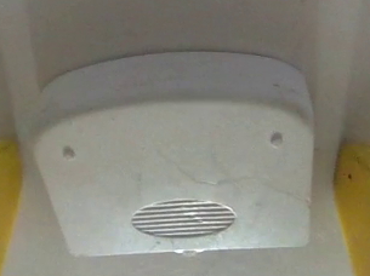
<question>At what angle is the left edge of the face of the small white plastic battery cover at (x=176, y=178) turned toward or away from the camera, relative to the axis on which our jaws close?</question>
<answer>0°</answer>
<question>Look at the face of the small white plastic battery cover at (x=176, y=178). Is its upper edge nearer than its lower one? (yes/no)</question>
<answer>Yes</answer>
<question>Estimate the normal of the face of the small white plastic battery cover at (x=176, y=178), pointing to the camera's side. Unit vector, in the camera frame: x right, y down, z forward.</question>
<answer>[0.02, 0.67, -0.75]</answer>
